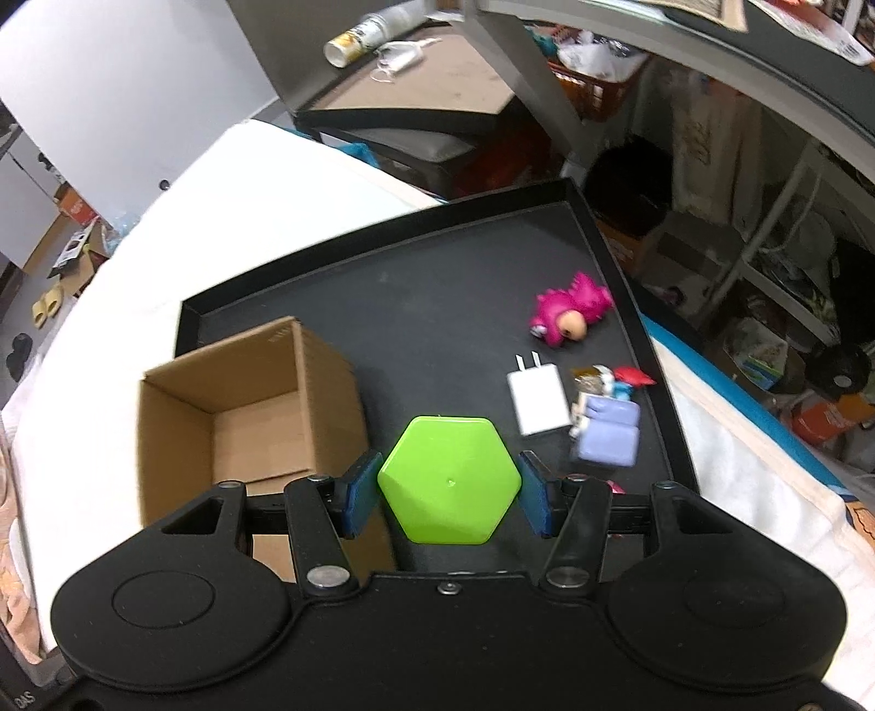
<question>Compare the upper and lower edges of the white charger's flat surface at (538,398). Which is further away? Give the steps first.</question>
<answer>Normal (right, down, forward): [-0.20, -0.37, -0.91]
Result: The upper edge.</answer>
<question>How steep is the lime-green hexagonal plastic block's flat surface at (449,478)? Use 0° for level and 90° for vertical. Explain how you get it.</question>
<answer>Normal (right, down, forward): [-0.09, -0.20, -0.97]
Up: [-0.20, -0.39, -0.90]
Result: 13°.</answer>
